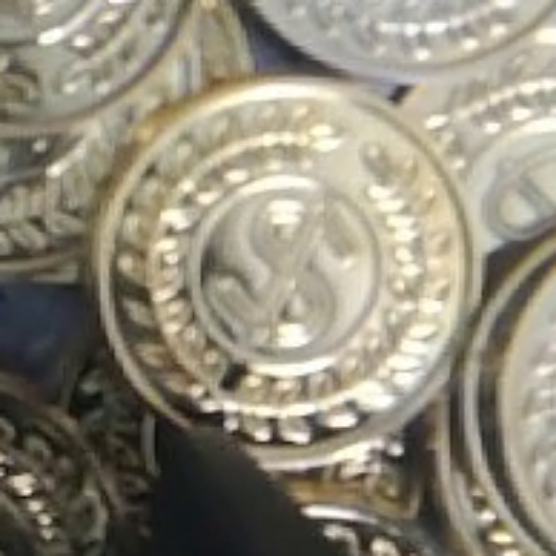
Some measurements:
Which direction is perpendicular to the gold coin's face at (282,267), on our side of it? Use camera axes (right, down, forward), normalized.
(0.26, 0.12, -0.96)

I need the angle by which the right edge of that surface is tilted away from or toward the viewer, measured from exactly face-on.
away from the viewer by 15 deg

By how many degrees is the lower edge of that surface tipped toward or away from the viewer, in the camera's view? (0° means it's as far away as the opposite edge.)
away from the viewer by 7 deg

